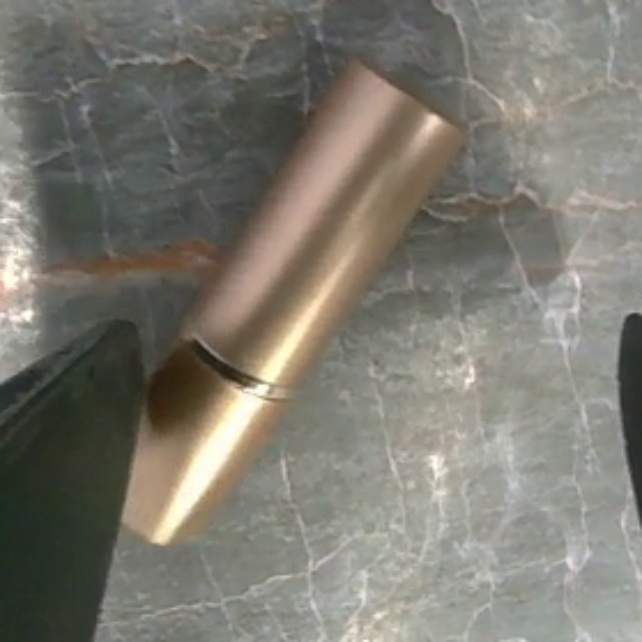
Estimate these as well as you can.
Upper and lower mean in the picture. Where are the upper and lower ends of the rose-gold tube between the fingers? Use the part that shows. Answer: (404, 91) and (133, 530)
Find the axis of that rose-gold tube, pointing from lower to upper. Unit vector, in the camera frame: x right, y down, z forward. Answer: x=0.51, y=-0.82, z=-0.26
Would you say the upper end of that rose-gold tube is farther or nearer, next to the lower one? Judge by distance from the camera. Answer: Nearer
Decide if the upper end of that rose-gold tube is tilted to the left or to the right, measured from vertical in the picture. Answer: To the right
